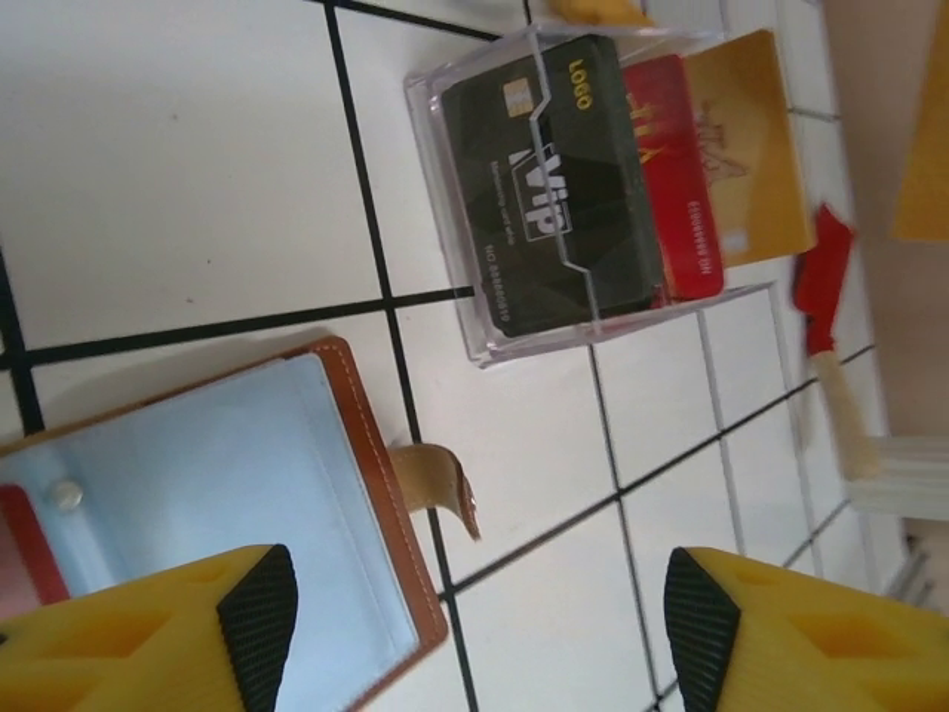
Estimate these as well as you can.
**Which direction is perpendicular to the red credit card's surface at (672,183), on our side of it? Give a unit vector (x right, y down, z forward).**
(0.05, 0.08, -1.00)

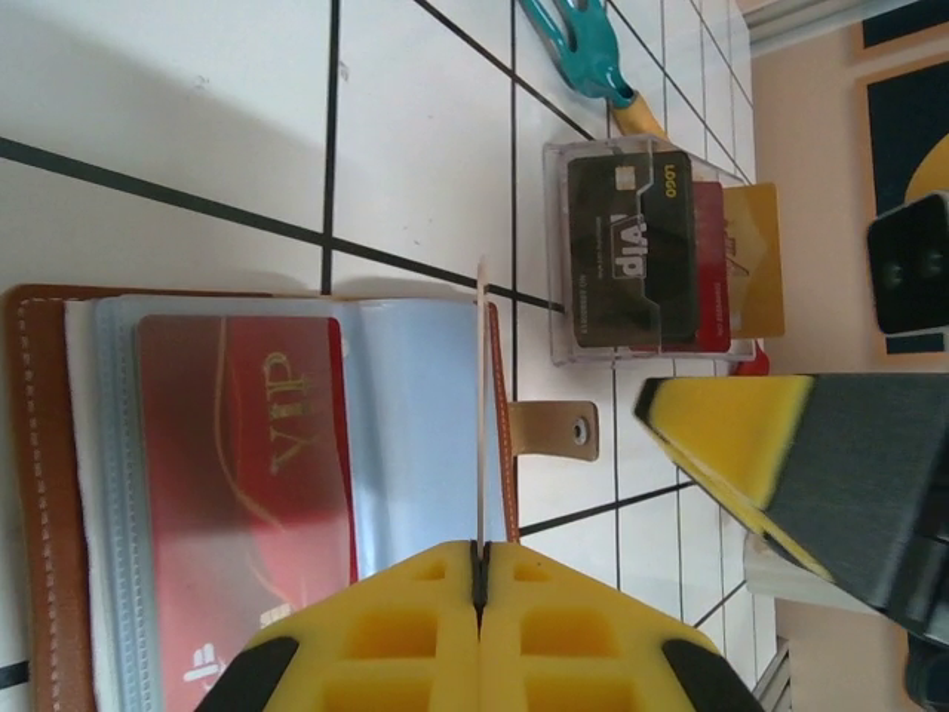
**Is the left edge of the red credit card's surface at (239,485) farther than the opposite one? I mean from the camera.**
nope

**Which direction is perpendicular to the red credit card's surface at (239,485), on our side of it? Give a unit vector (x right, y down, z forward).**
(0.77, -0.05, -0.63)

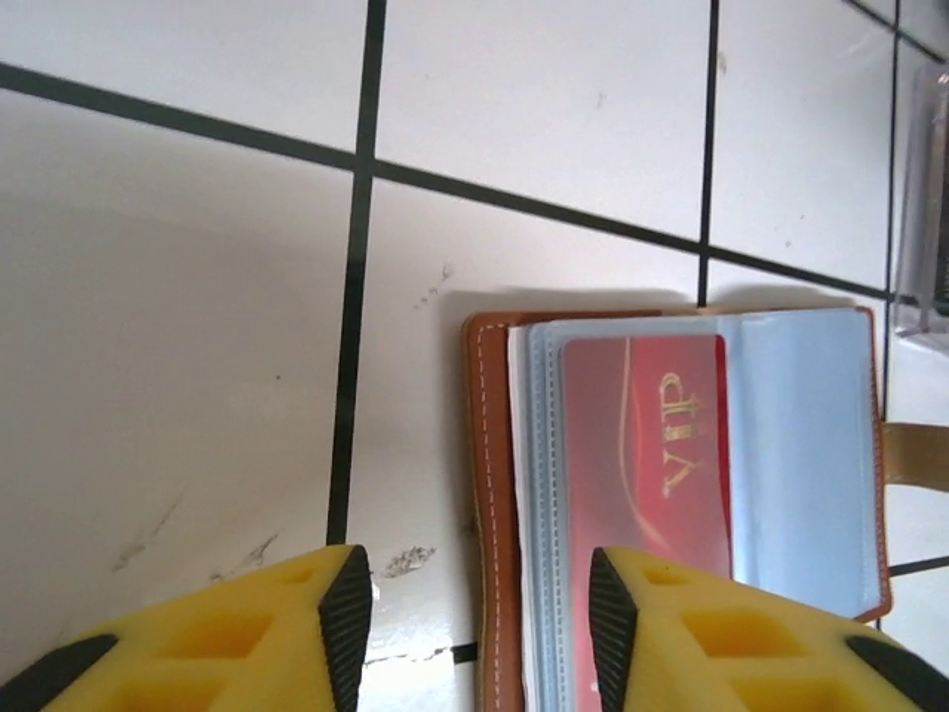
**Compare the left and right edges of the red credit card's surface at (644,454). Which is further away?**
right

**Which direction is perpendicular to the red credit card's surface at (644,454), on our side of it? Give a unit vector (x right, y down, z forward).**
(0.45, -0.02, -0.89)

